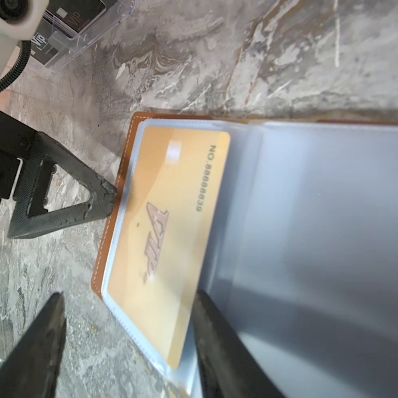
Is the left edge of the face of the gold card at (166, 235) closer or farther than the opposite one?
farther
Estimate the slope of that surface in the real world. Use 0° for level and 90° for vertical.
0 deg
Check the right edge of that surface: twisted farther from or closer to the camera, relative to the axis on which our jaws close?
closer to the camera
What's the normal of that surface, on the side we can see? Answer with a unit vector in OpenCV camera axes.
x=-0.63, y=-0.10, z=-0.77
